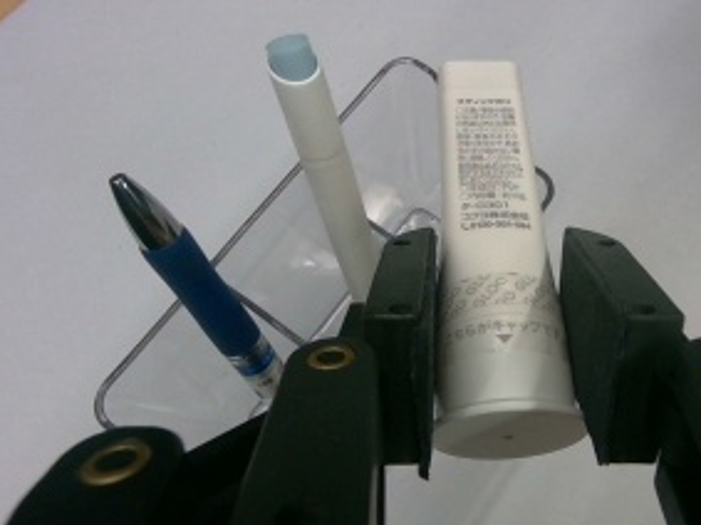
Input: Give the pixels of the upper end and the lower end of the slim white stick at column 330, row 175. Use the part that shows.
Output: column 284, row 36 and column 370, row 298
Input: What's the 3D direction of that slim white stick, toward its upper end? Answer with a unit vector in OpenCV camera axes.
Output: x=-0.24, y=-0.72, z=-0.64
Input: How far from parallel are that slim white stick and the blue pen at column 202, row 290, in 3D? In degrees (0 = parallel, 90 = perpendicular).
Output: 4°
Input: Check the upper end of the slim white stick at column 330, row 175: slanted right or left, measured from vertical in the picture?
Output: left
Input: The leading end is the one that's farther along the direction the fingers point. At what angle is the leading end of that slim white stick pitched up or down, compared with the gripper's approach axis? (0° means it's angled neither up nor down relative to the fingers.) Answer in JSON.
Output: {"direction": "down", "degrees": 61}
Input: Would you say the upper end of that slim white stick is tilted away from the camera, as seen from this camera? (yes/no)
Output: no
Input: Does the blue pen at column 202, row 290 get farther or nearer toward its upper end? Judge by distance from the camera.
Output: nearer
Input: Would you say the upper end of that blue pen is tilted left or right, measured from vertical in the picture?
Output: left
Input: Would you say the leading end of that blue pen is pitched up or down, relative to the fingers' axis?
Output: down
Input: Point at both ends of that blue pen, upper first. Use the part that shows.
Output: column 116, row 175 and column 279, row 392
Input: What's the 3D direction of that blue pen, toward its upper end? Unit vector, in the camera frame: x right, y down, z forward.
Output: x=-0.30, y=-0.71, z=-0.63
